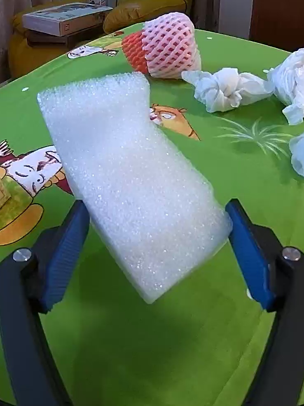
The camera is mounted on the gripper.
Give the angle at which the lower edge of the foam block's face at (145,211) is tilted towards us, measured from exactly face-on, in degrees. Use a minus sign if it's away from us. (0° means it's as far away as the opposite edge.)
15

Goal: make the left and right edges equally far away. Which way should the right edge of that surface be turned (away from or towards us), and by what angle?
turn it towards us by 5 degrees

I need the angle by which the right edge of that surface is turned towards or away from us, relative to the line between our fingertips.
away from us by 7 degrees

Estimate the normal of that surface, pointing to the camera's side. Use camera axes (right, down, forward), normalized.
x=0.11, y=-0.29, z=-0.95

